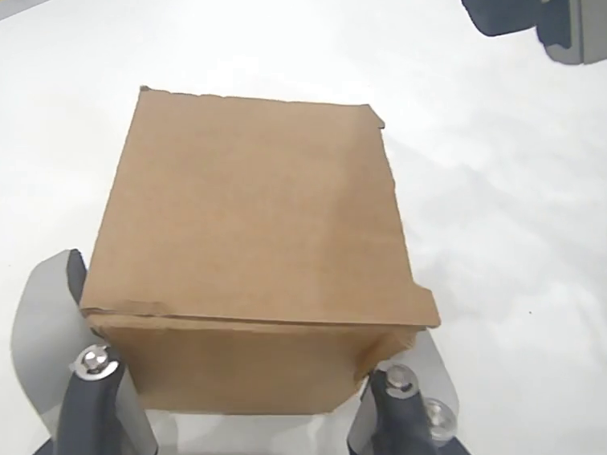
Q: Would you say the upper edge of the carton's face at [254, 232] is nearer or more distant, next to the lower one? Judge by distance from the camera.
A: more distant
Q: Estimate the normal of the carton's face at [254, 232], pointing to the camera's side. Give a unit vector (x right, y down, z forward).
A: (0.18, -0.63, -0.76)
